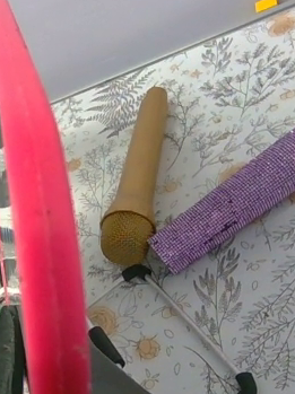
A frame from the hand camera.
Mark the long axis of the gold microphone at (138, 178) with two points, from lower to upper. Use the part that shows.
(119, 264) and (158, 87)
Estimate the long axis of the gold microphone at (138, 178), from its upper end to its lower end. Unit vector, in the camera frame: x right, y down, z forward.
x=-0.13, y=0.67, z=-0.73
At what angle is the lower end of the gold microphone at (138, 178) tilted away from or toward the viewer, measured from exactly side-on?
Toward by 51°
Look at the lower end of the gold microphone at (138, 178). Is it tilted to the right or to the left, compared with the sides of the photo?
Left
